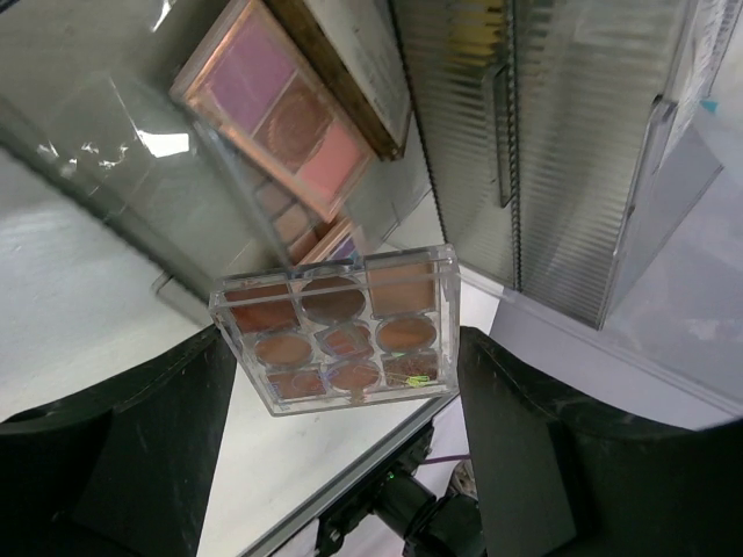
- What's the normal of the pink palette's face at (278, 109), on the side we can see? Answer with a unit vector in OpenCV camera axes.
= [0.70, 0.46, -0.54]
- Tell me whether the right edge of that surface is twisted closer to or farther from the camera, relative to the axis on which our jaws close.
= farther from the camera
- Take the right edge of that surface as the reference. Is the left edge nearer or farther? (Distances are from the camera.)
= nearer
